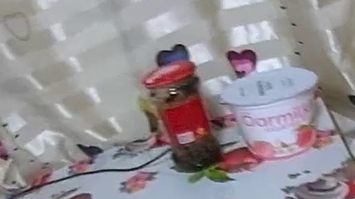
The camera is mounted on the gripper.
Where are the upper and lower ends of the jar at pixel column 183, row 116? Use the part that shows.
column 165, row 64 and column 202, row 168

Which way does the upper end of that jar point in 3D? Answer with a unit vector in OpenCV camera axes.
[-0.33, -0.90, -0.30]

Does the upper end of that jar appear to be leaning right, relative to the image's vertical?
Nope

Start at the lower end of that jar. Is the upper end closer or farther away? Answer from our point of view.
Closer

